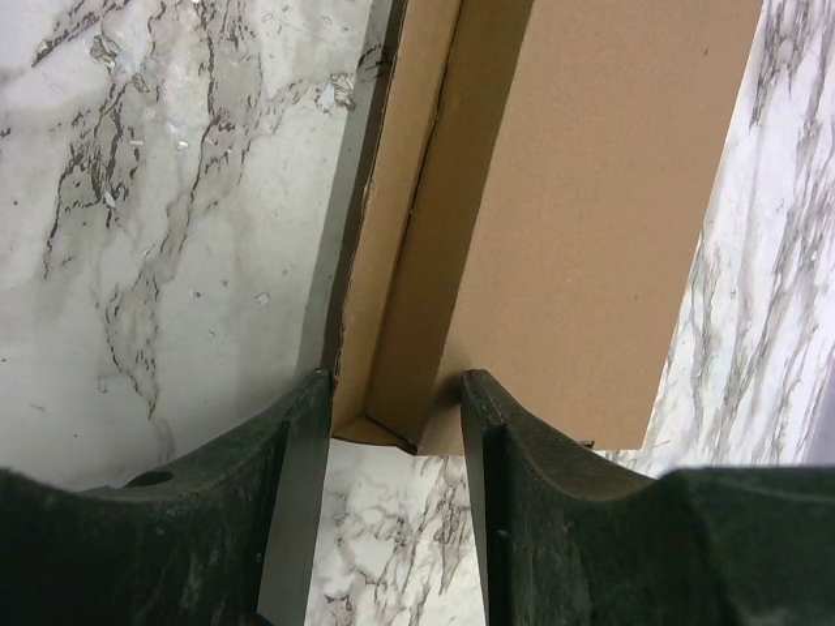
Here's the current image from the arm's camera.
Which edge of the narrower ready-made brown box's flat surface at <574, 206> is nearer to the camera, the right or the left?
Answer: Left.
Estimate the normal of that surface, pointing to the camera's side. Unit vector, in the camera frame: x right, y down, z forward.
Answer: [0.58, 0.19, -0.79]
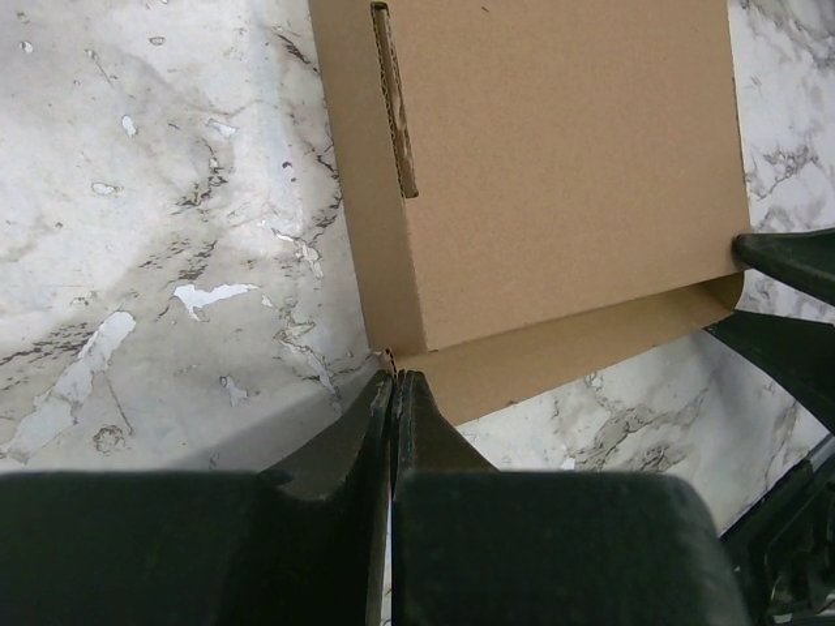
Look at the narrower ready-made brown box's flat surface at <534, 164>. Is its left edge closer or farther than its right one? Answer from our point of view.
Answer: Closer.
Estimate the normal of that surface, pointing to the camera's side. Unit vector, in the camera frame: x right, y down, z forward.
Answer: [0.54, -0.04, -0.84]
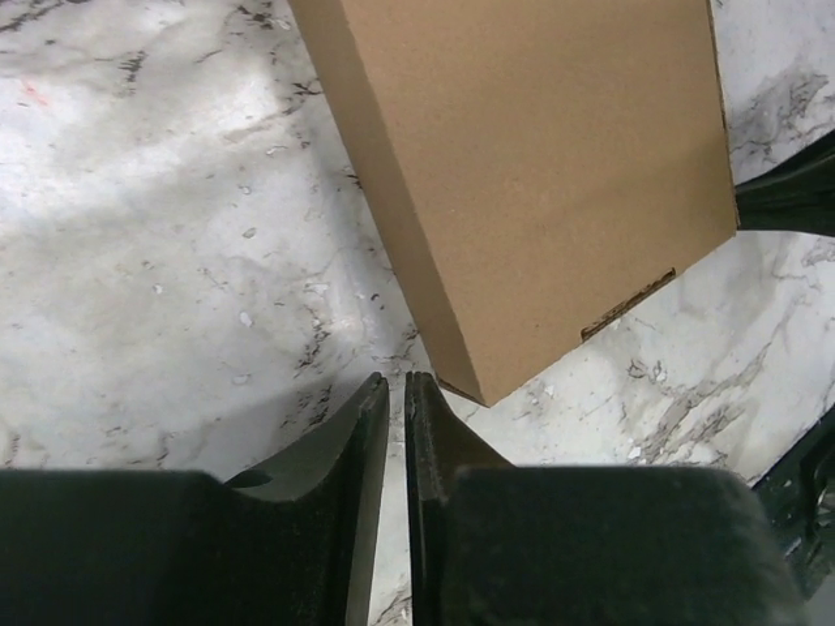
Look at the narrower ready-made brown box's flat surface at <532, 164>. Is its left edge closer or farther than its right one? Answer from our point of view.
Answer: Closer.
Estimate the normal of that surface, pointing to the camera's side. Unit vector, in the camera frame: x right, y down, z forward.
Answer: [0.46, 0.13, -0.88]
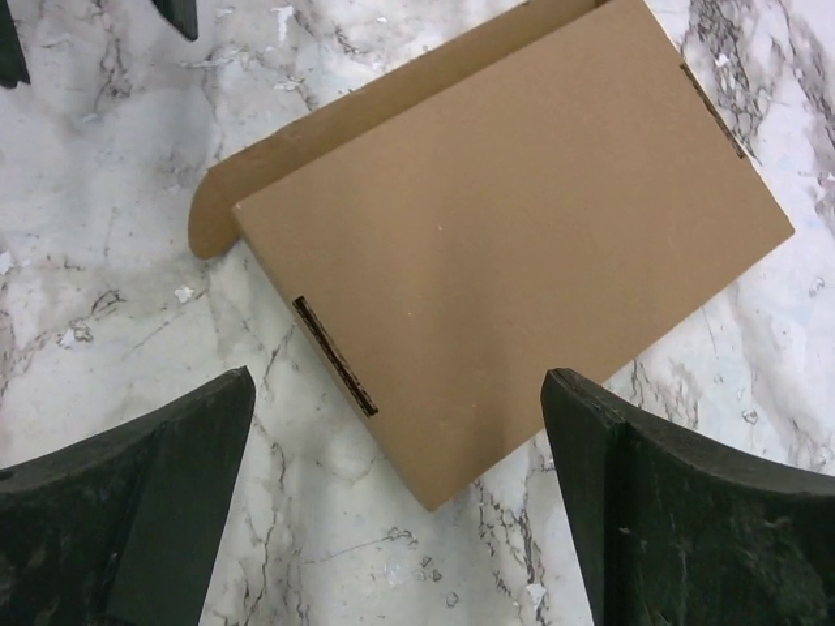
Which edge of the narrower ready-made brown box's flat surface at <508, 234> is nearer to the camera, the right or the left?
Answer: Left.
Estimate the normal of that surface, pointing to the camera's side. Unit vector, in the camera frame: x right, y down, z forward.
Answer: [0.17, -0.12, -0.98]
